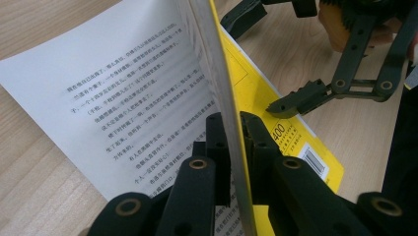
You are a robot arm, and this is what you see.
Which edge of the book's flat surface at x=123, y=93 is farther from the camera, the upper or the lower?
upper

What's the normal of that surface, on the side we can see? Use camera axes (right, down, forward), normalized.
[0.25, -0.28, -0.93]

